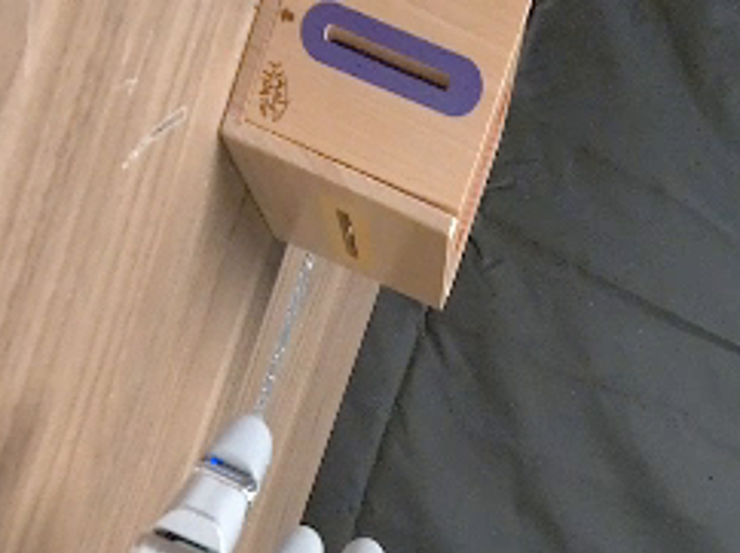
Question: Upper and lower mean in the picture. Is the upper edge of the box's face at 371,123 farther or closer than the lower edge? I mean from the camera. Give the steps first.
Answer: Normal (right, down, forward): x=-0.01, y=-0.30, z=-0.95
Result: Farther.

